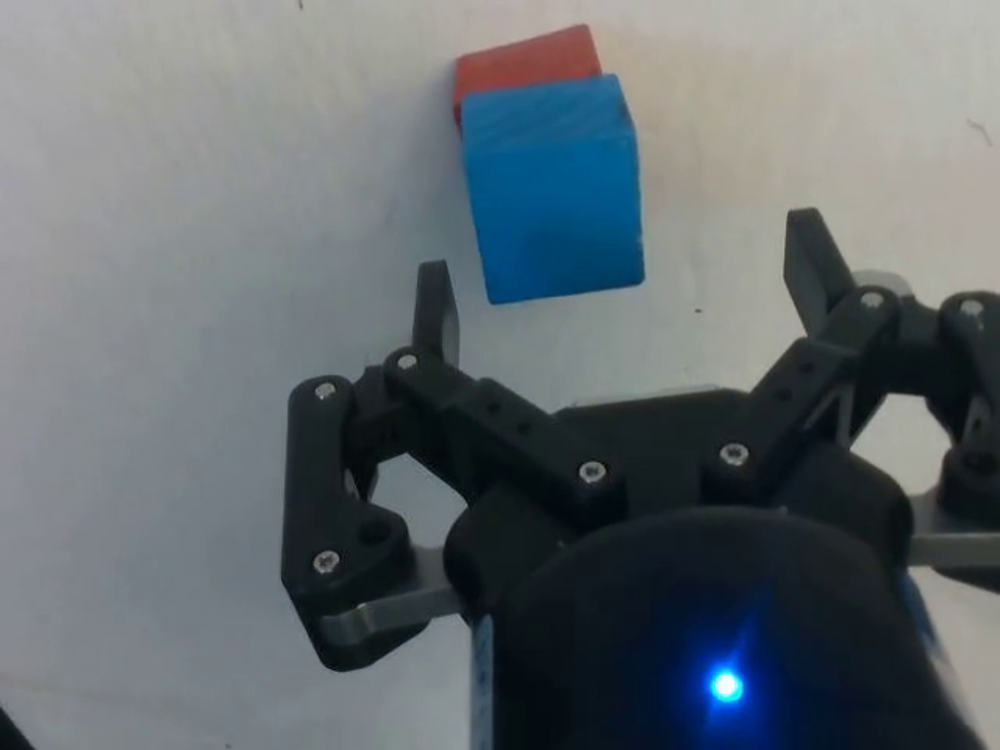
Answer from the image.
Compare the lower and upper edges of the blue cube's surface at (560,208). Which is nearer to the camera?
Upper

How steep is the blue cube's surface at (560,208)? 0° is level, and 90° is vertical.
3 degrees

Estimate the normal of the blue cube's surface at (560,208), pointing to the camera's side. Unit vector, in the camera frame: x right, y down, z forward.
[-0.04, 0.59, -0.81]

